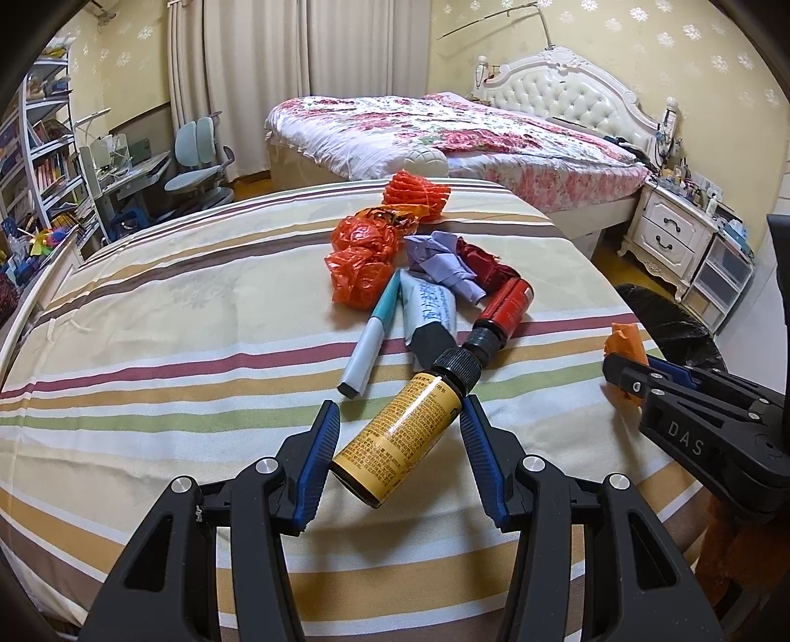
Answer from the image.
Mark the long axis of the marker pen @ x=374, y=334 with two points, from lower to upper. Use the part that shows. x=347, y=397 and x=401, y=271
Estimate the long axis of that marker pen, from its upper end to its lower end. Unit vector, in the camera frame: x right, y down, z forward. x=-0.25, y=0.65, z=-0.71
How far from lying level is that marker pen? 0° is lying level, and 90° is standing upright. 2 deg.
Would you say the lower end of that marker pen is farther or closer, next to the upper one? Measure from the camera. Closer.
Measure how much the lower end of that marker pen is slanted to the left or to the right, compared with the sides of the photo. To the left by 23 deg.
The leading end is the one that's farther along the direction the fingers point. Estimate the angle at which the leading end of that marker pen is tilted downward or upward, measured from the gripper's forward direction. Upward by 29 deg.
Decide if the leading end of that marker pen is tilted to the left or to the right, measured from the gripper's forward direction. To the right.
